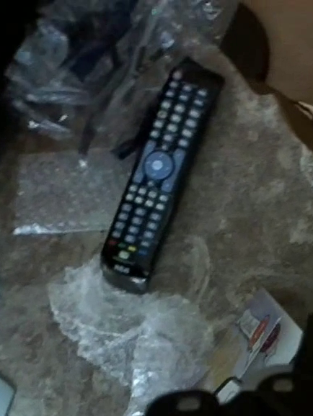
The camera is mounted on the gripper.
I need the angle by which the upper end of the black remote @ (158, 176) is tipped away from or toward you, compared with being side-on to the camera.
7 deg away.
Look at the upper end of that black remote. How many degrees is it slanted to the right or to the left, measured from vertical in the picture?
21 deg right.
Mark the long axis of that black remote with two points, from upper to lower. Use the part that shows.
(201, 65) and (115, 287)
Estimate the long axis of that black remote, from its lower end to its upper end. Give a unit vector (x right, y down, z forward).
[0.35, -0.93, 0.07]
